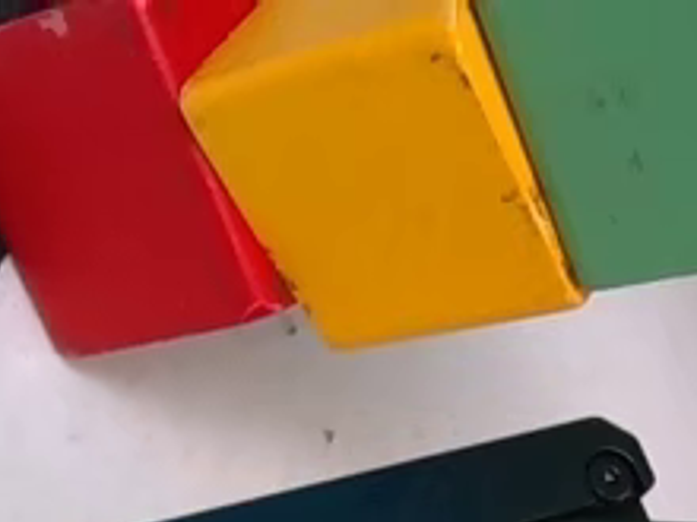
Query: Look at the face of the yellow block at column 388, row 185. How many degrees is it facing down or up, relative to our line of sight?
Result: 34° down
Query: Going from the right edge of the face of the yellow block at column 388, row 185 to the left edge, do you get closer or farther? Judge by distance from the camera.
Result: farther
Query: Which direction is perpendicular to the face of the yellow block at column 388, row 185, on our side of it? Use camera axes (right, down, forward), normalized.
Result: (-0.41, 0.55, -0.72)
